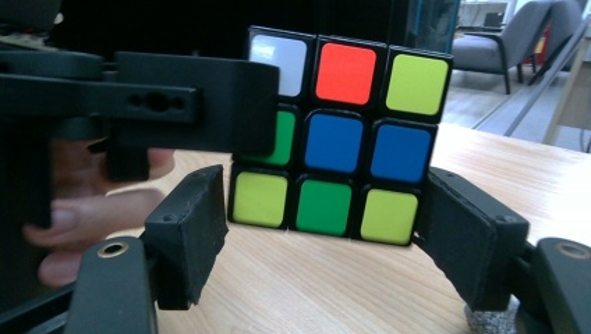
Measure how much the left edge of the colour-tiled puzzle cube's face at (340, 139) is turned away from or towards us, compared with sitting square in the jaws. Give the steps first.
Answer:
Normal (right, down, forward): (0.14, 0.23, -0.96)
Line between the fingertips: (1.00, 0.01, 0.01)
Result: towards us by 8°
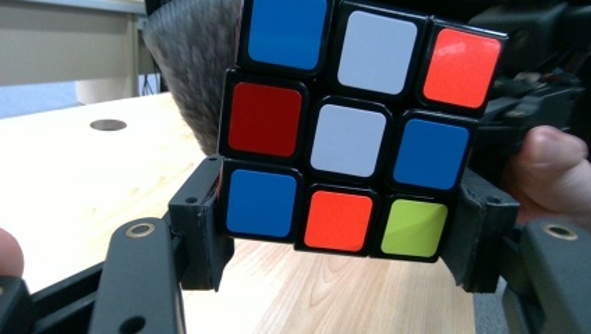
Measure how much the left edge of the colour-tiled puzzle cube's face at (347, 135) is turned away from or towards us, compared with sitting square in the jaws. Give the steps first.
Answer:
Normal (right, down, forward): (0.03, 0.27, -0.96)
Line between the fingertips: (1.00, 0.00, 0.00)
Result: towards us by 1°
